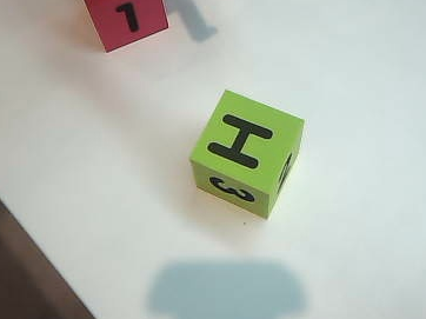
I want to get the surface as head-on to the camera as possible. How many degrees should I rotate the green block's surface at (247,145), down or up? turn it 24° down
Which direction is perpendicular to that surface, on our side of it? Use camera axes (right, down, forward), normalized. [-0.07, -0.39, -0.92]
